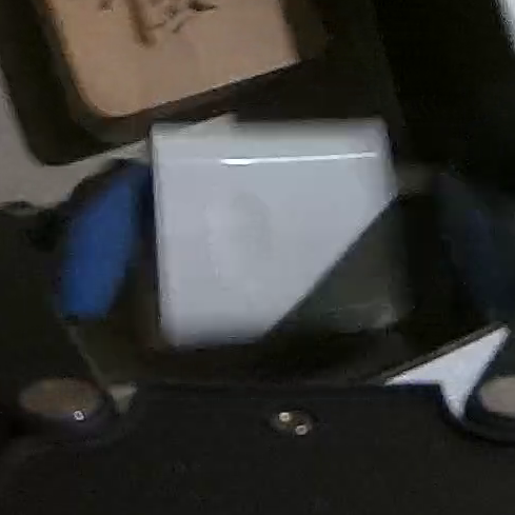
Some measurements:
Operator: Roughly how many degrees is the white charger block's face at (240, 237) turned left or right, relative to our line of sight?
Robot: Left by 4 degrees.
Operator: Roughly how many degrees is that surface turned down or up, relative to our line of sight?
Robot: Down by 20 degrees.
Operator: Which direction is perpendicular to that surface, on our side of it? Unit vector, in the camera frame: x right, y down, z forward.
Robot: [-0.05, 0.36, -0.93]
